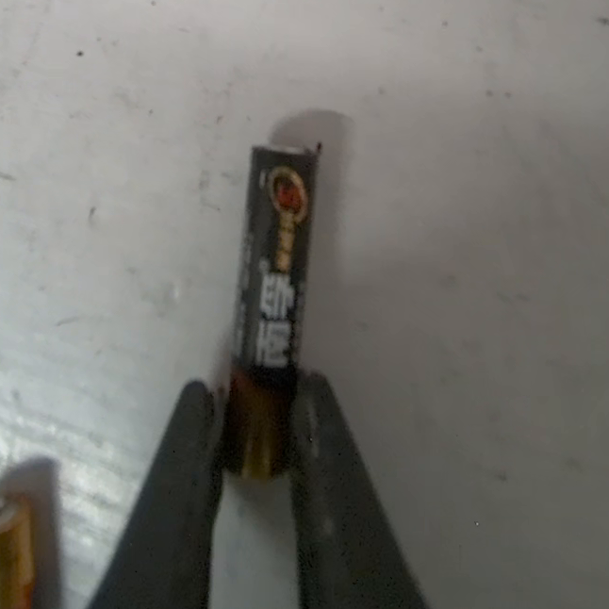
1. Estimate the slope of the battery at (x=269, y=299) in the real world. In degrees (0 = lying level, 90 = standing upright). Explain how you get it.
Ends: upper (x=283, y=146); lower (x=254, y=478)
Axis, lower to upper (right, down, forward): (0.11, -0.94, -0.31)
Up: (-0.03, 0.27, -0.96)
Result: 2°
